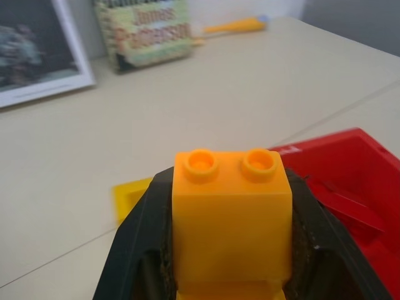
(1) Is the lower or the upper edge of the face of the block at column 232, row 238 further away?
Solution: The lower edge.
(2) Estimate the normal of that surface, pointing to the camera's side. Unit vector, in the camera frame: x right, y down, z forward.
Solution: x=-0.01, y=0.15, z=-0.99
